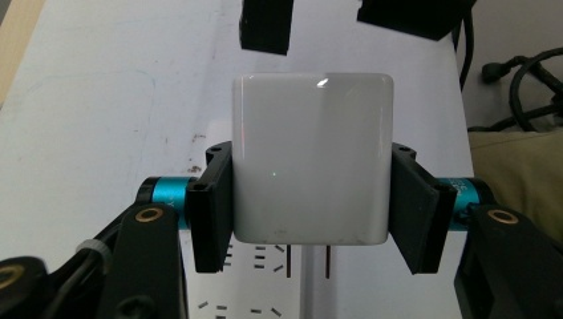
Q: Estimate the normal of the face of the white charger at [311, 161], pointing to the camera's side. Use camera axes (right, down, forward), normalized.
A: x=-0.07, y=0.09, z=-0.99
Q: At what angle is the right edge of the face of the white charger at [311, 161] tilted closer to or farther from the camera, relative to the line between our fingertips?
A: Closer by 4°.
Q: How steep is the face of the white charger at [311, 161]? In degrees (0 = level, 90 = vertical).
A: 24°.
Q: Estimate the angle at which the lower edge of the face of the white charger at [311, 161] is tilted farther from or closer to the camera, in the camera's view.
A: Farther by 5°.
